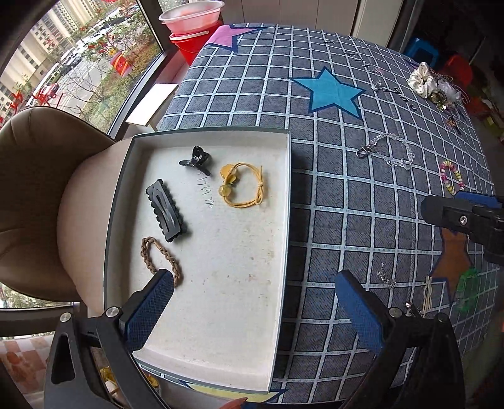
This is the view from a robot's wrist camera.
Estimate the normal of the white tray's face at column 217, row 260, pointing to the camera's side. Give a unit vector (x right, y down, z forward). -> (-0.07, -0.26, -0.96)
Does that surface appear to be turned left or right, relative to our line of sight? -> left
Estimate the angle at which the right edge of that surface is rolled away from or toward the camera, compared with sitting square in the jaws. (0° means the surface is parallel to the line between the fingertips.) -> toward by 4 deg
